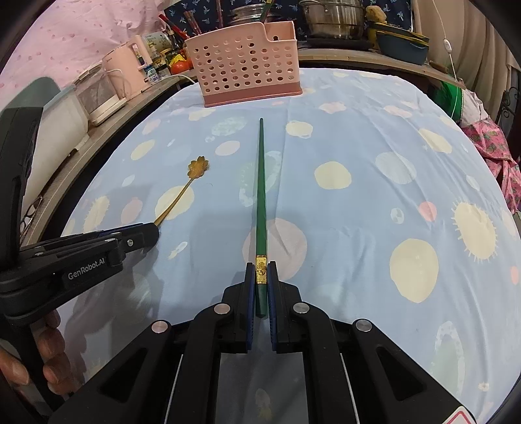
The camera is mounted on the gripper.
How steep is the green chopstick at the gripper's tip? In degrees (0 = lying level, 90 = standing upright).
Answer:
1°
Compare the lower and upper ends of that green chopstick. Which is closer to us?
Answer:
The lower end
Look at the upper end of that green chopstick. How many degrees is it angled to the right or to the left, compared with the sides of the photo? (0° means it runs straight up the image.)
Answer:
0°
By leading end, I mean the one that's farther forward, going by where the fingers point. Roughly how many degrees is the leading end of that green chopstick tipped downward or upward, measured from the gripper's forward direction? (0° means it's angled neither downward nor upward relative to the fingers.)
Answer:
Upward by 38°
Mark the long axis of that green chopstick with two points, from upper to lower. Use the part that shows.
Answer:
(261, 118) and (261, 317)
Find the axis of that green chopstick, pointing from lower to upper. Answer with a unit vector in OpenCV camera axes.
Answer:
[0.00, -0.78, 0.63]
